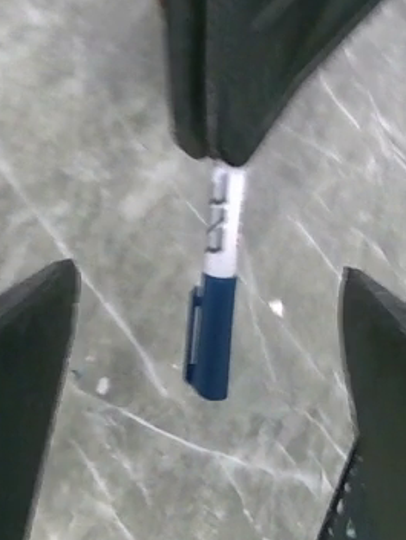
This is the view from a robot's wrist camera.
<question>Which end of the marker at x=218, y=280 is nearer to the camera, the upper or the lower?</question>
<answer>The upper end.</answer>
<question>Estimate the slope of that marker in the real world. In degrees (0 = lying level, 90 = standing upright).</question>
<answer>39°.</answer>
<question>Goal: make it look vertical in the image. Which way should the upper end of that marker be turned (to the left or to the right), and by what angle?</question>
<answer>Turn it 6° to the left.</answer>
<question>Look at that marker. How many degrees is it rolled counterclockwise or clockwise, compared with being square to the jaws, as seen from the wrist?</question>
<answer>7° clockwise.</answer>
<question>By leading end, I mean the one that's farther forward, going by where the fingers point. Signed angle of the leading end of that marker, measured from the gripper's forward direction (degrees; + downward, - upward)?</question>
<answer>-54</answer>
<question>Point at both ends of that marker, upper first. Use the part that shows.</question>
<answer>x=229, y=165 and x=205, y=399</answer>
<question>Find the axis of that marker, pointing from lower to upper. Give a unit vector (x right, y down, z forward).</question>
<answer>[0.09, -0.93, -0.36]</answer>
